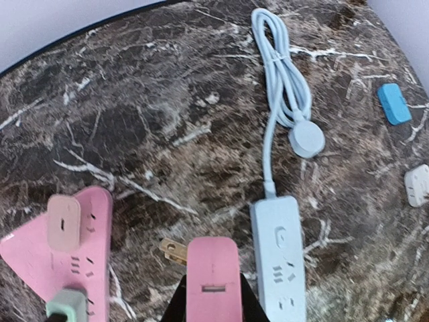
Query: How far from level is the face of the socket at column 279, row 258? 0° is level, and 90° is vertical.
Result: 0°.
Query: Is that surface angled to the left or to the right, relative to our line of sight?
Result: Right.
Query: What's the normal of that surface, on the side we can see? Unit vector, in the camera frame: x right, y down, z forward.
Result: x=0.13, y=-0.20, z=-0.97
